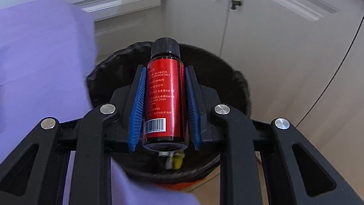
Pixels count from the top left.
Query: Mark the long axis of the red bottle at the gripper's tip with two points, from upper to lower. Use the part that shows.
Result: 165,37 and 166,154
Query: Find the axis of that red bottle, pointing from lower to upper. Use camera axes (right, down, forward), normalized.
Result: x=-0.05, y=-0.92, z=0.39
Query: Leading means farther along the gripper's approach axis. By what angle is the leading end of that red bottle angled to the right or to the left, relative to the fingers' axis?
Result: 0 degrees
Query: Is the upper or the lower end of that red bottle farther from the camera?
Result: The upper end
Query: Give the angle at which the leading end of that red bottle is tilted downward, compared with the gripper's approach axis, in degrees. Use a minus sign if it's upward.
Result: -29
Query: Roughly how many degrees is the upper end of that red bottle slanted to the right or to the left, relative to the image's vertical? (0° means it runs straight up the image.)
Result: 0 degrees
